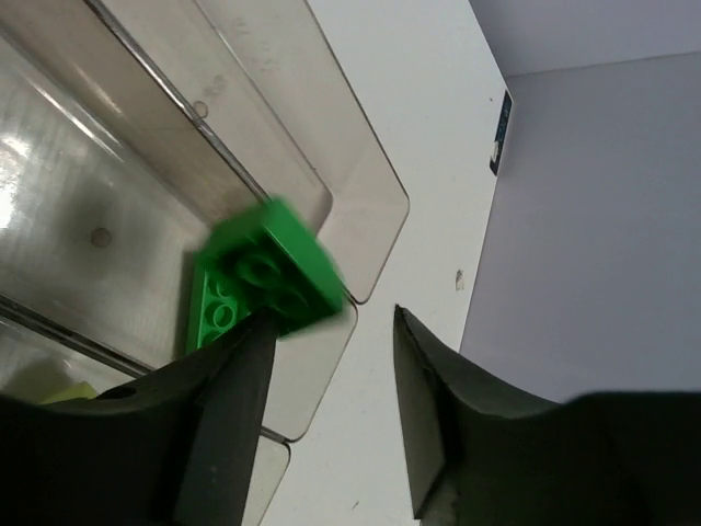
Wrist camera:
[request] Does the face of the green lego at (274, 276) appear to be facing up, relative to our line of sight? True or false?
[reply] False.
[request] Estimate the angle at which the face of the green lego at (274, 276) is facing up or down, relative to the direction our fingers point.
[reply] Up by 14 degrees.
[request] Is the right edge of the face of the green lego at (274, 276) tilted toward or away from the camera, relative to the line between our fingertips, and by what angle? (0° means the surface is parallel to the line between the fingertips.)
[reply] Toward by 13 degrees.
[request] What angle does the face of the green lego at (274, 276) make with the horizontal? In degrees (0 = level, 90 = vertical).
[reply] 69 degrees.
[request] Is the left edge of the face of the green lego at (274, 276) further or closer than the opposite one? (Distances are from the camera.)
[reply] Further.
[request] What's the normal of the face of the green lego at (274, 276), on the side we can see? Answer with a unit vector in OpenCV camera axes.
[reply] [-0.23, 0.57, -0.79]
